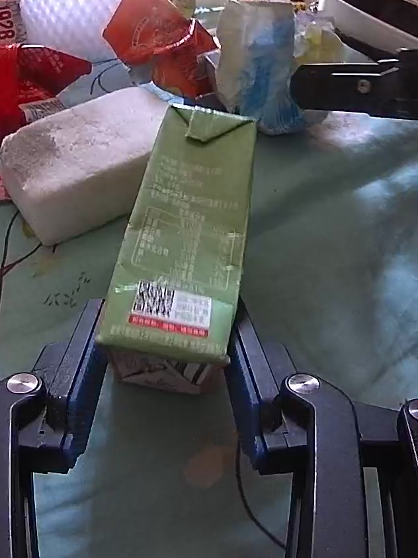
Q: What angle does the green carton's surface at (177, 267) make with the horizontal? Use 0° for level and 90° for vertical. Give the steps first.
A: Normal (right, down, forward): x=0.16, y=-0.47, z=-0.87
Up: x=0.10, y=-0.53, z=-0.84
Result: 5°
